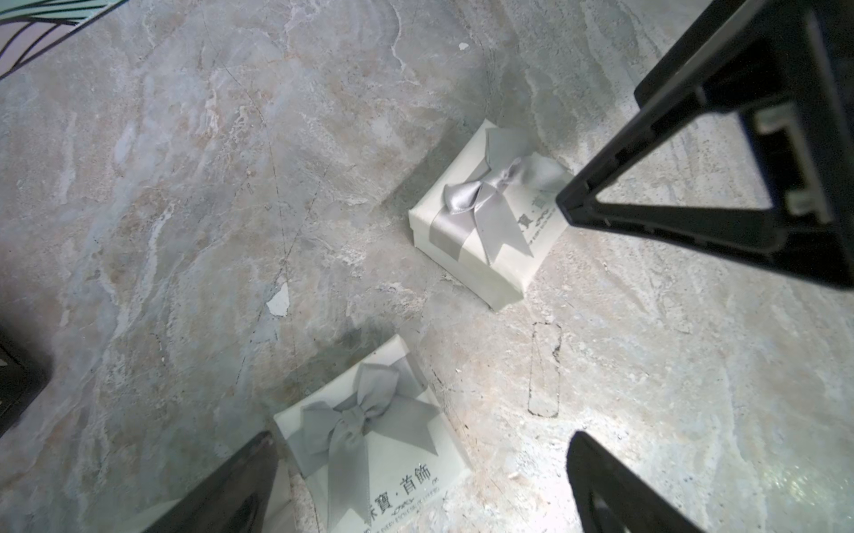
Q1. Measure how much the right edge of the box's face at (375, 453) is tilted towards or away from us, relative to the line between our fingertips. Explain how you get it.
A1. Normal (right, down, forward): [0.04, -0.23, -0.97]
Line between the fingertips: [1.00, 0.00, 0.02]
Result: 1° away

